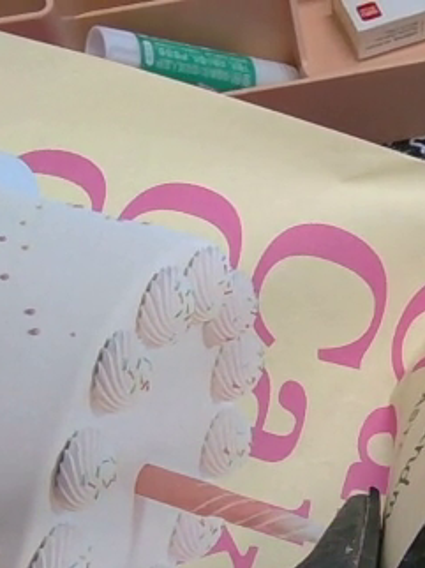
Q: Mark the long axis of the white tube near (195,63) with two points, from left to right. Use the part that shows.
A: (85,42) and (298,82)
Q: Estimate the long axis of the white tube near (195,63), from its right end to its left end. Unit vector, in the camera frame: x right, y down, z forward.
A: [-0.89, 0.02, -0.46]
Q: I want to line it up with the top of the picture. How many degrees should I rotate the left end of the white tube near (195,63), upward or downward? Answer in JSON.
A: {"turn": "down", "degrees": 11}
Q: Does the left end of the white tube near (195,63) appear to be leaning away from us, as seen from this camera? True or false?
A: false
